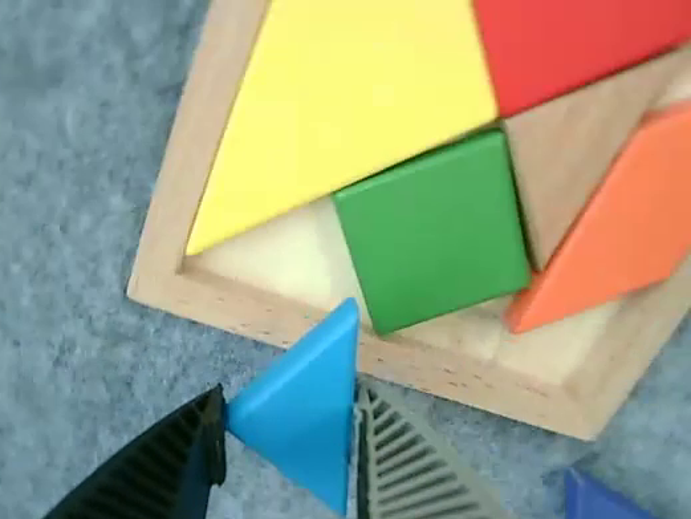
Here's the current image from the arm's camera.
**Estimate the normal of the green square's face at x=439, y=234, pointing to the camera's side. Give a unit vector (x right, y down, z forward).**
(0.09, 0.34, -0.94)

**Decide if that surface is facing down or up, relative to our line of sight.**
down

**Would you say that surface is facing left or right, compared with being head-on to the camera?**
right

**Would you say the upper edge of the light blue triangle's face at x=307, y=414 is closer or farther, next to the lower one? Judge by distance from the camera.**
closer

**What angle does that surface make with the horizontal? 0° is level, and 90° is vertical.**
4°

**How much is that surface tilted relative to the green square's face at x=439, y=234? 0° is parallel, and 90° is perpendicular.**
3°

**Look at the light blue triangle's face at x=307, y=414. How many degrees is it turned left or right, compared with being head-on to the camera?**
right by 3°

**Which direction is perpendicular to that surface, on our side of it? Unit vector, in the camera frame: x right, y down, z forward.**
(0.10, 0.39, -0.92)

